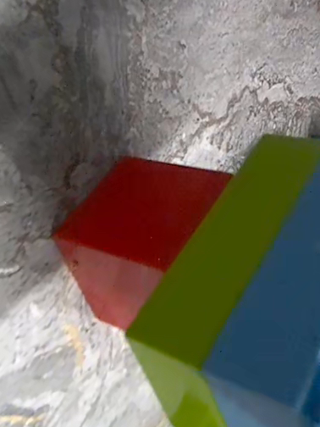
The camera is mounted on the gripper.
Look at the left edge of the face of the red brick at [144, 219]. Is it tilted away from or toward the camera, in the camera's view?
Away
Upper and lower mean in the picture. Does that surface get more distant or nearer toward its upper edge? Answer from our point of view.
More distant
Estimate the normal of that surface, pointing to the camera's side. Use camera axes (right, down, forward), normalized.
[-0.30, -0.70, -0.65]
